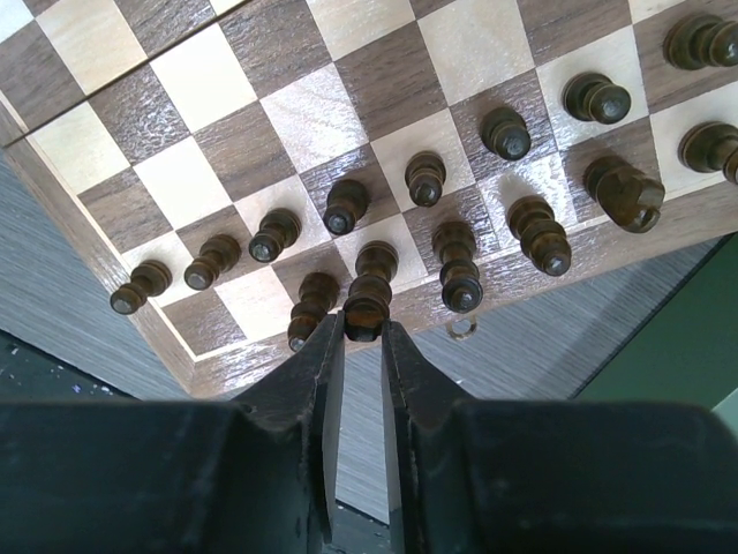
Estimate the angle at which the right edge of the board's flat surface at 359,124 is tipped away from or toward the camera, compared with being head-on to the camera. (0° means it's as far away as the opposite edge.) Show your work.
Normal (right, down, forward): x=-0.10, y=0.47, z=-0.88
Result: Toward by 7°
